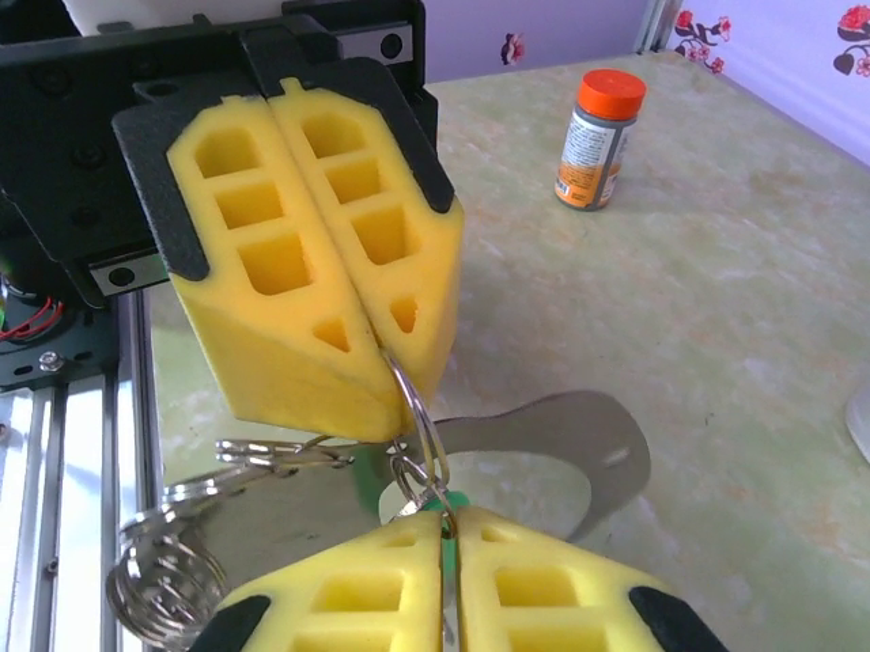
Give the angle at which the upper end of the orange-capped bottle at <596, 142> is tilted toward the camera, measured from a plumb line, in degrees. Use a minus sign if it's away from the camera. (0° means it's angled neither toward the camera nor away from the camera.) -1
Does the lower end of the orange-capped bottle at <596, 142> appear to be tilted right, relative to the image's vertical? no
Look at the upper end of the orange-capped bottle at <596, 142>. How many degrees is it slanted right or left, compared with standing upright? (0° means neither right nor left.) 0 deg
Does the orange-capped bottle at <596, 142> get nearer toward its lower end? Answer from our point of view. no
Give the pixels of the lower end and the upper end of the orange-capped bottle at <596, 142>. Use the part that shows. <576, 208> and <618, 70>
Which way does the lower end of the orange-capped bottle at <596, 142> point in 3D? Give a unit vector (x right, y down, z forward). x=-0.05, y=0.66, z=0.75
